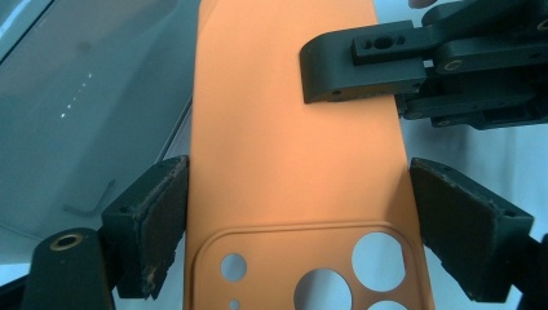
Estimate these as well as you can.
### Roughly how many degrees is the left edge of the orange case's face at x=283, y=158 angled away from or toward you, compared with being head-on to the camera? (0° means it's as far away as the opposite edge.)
0 degrees

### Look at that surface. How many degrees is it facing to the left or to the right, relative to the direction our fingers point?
2 degrees to the left

